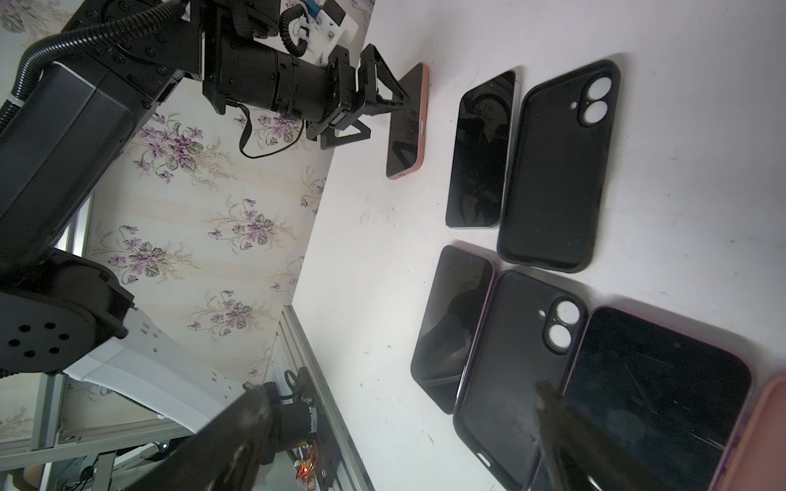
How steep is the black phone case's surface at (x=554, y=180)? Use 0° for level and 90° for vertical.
0 deg

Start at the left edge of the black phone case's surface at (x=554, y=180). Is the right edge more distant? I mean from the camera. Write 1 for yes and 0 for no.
0

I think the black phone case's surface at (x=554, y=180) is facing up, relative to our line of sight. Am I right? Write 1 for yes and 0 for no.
1

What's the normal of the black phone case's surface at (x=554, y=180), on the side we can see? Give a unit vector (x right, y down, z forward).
(-0.79, -0.17, -0.59)

